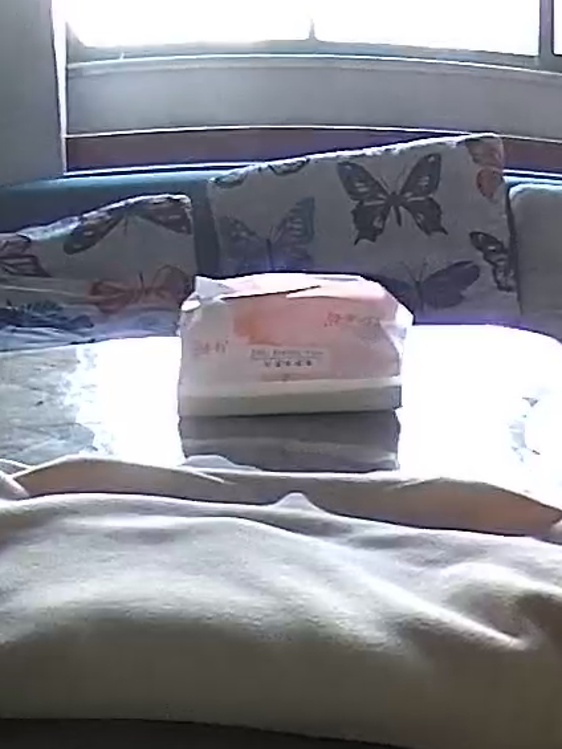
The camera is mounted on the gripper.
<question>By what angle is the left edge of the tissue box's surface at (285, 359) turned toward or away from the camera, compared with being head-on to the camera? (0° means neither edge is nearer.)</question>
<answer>0 deg</answer>
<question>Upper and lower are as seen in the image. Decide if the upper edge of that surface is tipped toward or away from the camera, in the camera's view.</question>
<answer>Away</answer>
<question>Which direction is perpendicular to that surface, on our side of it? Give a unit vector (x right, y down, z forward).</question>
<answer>x=0.00, y=-0.17, z=-0.99</answer>
